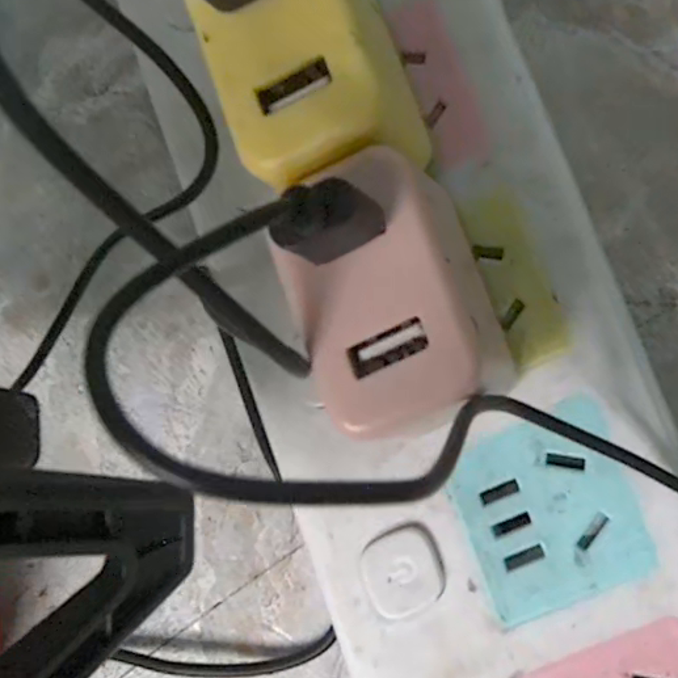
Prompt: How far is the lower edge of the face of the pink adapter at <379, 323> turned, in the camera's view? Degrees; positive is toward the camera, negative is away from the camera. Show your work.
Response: Normal (right, down, forward): (-0.18, -0.01, -0.98)
Result: 1

